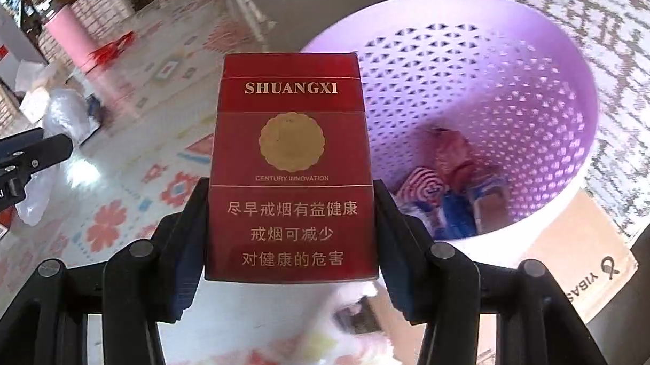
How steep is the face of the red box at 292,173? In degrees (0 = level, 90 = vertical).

32 deg

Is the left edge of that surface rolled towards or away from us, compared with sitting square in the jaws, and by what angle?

2 deg away

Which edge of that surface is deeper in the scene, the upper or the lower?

upper

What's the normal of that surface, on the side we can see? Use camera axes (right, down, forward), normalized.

(0.08, -0.18, -0.98)

